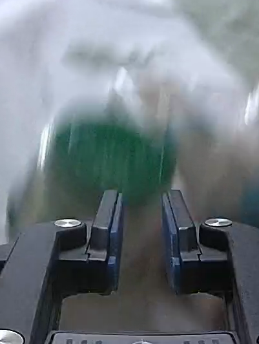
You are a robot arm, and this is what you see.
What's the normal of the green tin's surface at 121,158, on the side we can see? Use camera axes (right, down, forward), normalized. (0.34, -0.64, -0.69)
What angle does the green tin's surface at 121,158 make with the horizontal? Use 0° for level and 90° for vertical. 6 degrees.
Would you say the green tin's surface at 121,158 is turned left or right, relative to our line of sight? Right.
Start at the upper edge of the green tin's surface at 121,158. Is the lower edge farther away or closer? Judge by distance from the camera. Closer.
